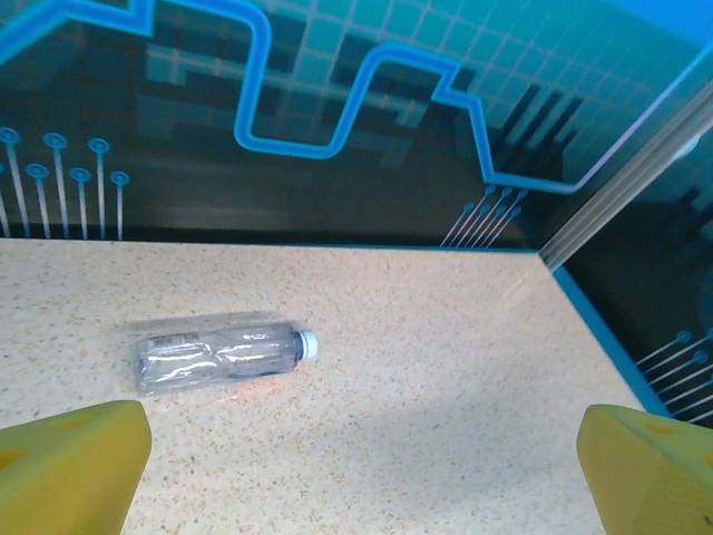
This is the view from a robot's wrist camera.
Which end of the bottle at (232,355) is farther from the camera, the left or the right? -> right
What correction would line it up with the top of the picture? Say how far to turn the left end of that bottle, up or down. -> turn it 9° up
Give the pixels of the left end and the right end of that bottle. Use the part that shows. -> (137,370) and (317,341)
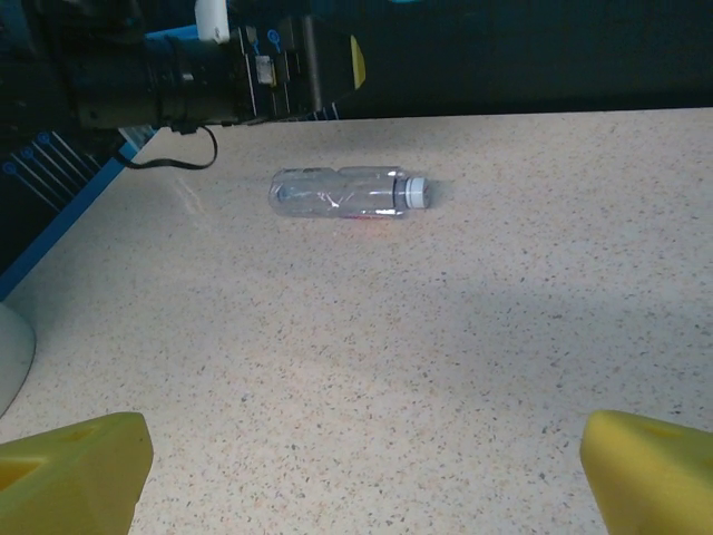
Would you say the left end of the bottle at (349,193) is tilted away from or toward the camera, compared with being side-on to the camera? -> away
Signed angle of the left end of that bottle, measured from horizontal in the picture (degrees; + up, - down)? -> 1
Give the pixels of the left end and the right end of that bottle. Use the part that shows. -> (268,191) and (429,194)
